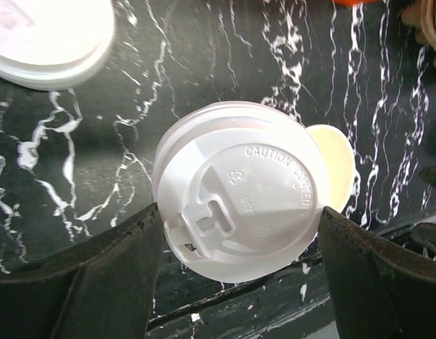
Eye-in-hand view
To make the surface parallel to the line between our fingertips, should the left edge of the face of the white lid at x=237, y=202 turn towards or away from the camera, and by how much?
Turn it away from the camera by 8°
